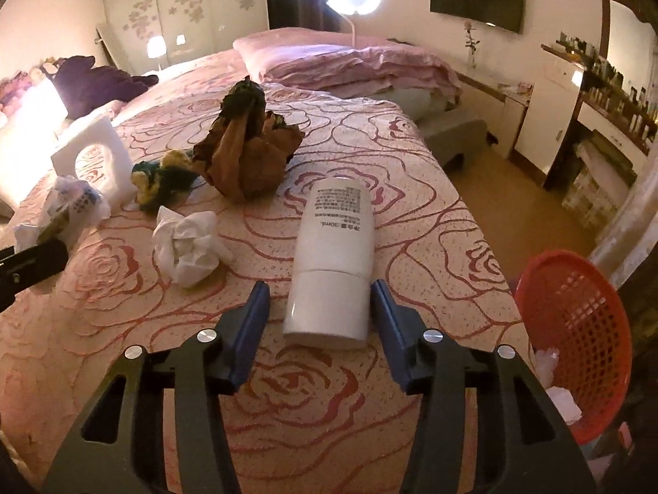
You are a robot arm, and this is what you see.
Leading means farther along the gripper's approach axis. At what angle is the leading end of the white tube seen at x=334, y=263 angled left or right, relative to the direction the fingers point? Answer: 7° right.
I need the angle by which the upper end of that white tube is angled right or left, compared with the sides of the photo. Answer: 5° right.
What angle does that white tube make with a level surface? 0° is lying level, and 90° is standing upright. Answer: 0°.
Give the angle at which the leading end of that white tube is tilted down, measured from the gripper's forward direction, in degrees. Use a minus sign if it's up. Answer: -34
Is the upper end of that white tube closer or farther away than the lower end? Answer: Farther away.
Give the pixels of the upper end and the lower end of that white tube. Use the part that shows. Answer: x=340, y=176 and x=327, y=348
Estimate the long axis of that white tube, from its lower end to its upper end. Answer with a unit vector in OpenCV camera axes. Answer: x=0.08, y=-0.80, z=0.60
